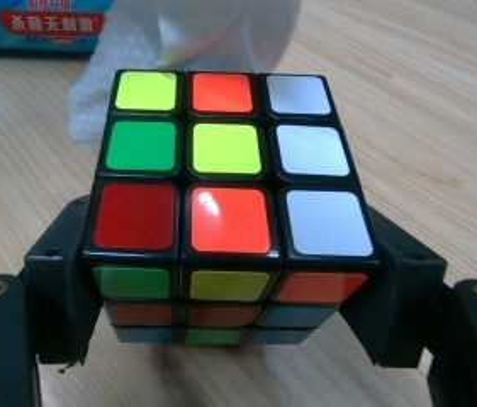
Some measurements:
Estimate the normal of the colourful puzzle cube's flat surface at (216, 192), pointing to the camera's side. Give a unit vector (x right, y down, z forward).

x=0.15, y=-0.52, z=-0.84

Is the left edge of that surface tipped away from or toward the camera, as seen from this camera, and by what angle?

7 deg toward the camera.

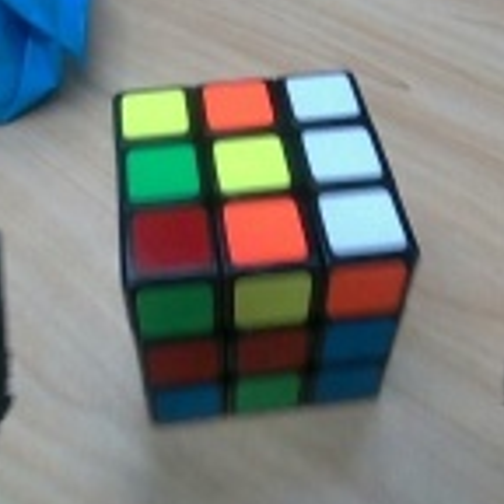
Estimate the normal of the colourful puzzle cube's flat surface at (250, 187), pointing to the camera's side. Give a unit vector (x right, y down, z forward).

x=0.02, y=-0.62, z=-0.78

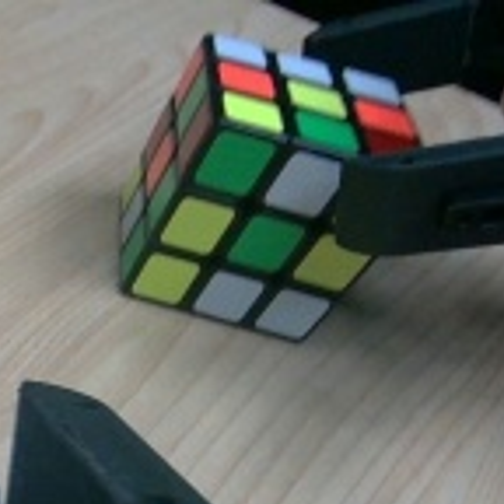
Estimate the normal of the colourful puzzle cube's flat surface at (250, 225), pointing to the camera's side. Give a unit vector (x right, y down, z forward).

x=0.12, y=0.59, z=-0.80

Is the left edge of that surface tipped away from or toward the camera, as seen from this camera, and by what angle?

9 deg toward the camera.

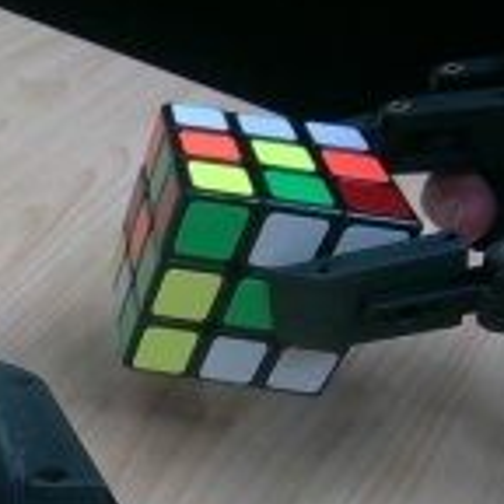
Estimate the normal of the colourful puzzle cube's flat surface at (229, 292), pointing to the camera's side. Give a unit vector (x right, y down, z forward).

x=0.20, y=0.50, z=-0.84

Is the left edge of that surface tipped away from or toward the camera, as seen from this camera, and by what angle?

12 deg toward the camera.

